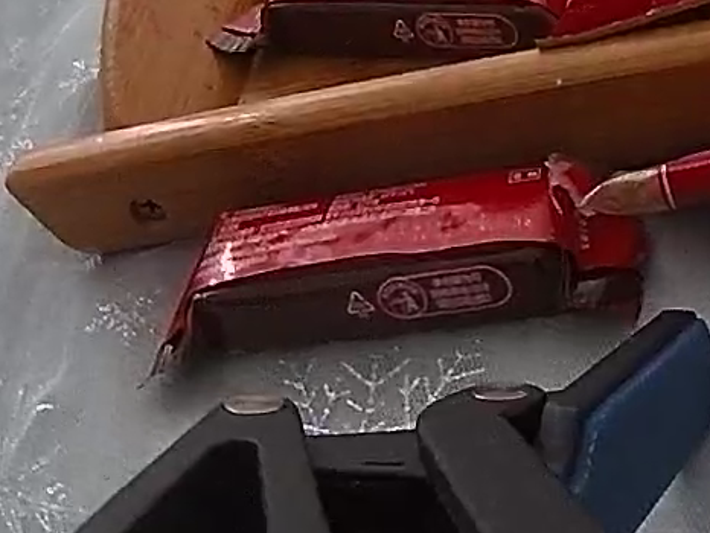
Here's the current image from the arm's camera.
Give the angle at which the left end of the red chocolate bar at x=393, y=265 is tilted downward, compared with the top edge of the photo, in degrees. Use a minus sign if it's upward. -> 10
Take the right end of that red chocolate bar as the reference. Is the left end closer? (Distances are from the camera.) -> No.
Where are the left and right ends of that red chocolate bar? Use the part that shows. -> x=147, y=307 and x=643, y=220
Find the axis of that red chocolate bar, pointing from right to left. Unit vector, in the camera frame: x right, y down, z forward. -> x=-0.93, y=0.17, z=0.33
